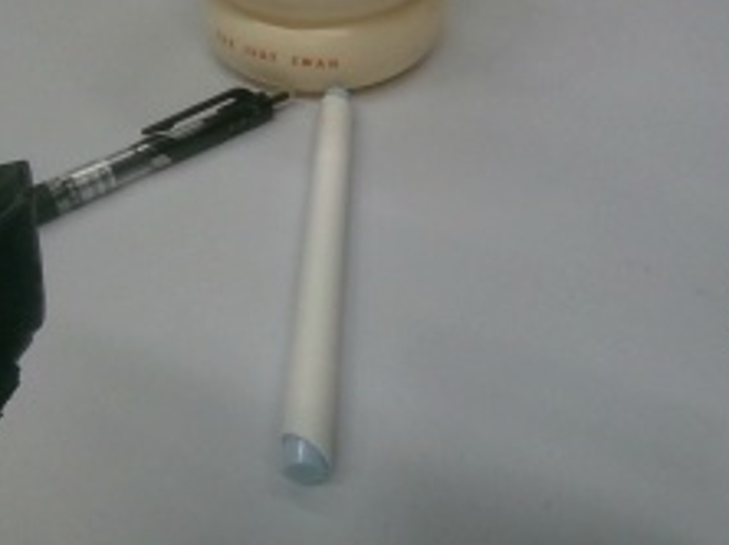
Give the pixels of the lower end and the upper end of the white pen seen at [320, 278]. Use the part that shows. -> [303, 484] and [337, 89]
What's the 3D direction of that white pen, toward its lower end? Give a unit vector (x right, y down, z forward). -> (-0.03, 0.76, -0.64)
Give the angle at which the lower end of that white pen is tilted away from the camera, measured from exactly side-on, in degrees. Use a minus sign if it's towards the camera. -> -43
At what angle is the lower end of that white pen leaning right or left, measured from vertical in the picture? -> 5 degrees left
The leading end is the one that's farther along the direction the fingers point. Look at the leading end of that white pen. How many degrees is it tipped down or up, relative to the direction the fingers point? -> 22 degrees up
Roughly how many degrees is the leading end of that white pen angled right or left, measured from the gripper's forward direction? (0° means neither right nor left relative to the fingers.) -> 5 degrees right
